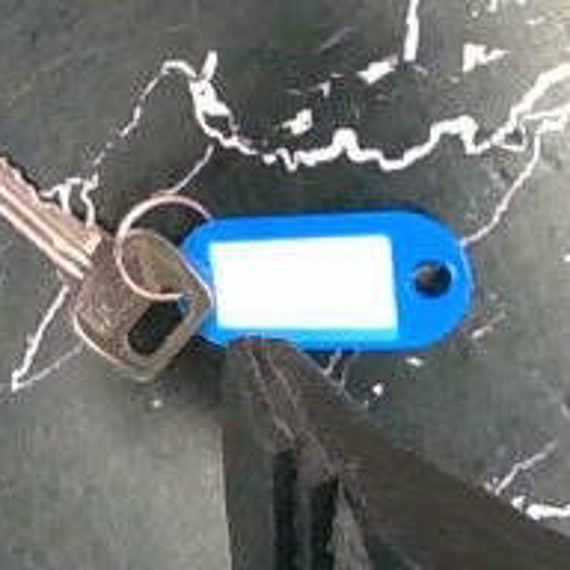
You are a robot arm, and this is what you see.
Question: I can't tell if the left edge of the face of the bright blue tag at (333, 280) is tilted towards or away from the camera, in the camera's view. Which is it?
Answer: Away.

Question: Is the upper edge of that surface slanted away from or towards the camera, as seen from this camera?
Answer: Towards.

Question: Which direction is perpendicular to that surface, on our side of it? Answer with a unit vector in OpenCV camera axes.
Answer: x=-0.26, y=0.17, z=-0.95

